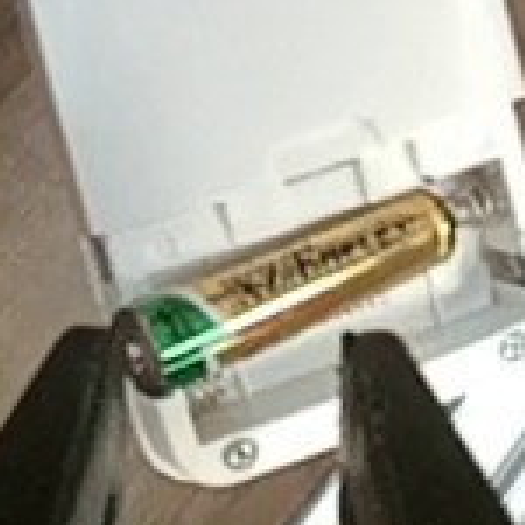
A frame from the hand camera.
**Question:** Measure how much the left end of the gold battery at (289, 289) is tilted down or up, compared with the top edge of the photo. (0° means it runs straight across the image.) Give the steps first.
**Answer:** Ends: left (121, 357); right (454, 214)
Result: 23° down

